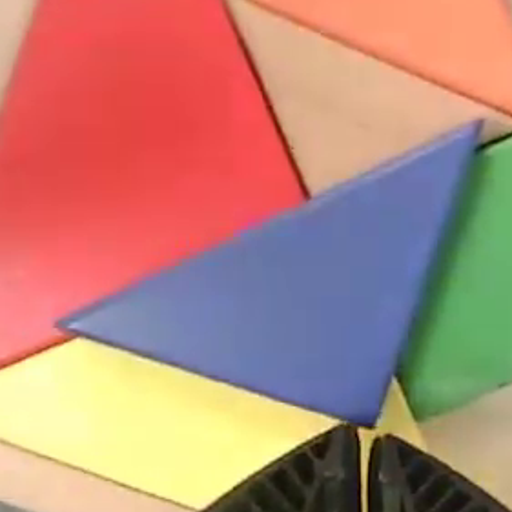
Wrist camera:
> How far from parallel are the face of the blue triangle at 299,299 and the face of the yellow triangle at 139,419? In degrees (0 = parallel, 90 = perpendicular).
3°
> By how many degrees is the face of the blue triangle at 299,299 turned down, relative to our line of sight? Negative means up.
4
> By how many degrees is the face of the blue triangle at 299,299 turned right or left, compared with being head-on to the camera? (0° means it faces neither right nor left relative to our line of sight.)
7° left
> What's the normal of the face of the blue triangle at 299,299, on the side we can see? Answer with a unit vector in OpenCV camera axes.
[-0.17, 0.02, -0.99]
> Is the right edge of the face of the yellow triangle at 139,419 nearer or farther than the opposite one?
nearer
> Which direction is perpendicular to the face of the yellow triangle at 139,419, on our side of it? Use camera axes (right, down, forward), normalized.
[-0.13, 0.04, -0.99]
